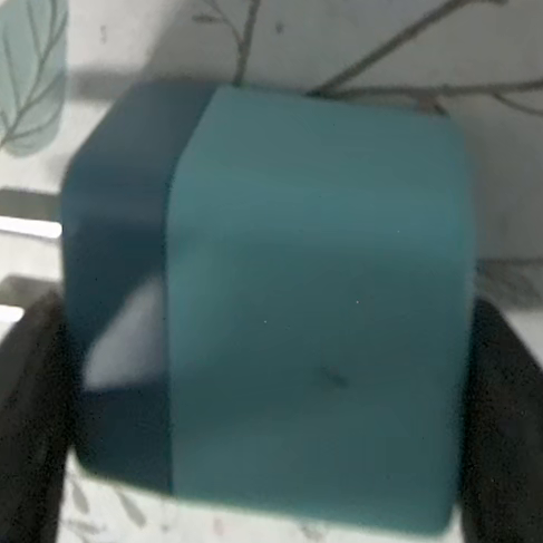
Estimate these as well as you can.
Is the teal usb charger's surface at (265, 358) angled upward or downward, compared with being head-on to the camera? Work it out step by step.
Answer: Normal (right, down, forward): x=-0.17, y=0.56, z=-0.81
Result: down
